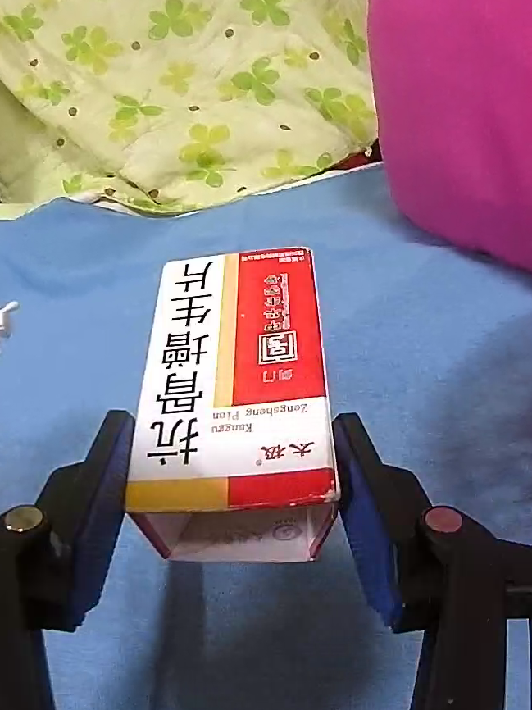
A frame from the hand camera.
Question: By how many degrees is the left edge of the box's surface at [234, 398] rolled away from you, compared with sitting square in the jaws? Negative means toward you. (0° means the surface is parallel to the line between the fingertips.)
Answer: 12

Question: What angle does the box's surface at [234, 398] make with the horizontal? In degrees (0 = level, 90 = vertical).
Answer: 17°

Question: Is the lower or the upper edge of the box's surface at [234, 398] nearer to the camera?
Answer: Lower

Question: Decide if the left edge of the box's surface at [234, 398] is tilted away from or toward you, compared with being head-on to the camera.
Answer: Away

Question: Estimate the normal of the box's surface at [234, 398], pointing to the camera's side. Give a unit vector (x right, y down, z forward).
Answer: [-0.14, -0.59, -0.79]

